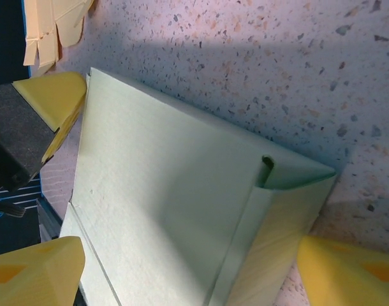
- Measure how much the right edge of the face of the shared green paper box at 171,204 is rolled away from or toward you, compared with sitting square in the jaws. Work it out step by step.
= Normal (right, down, forward): x=-0.74, y=-0.01, z=-0.67
Line between the fingertips: x=1.00, y=-0.01, z=0.02
Result: toward by 49°
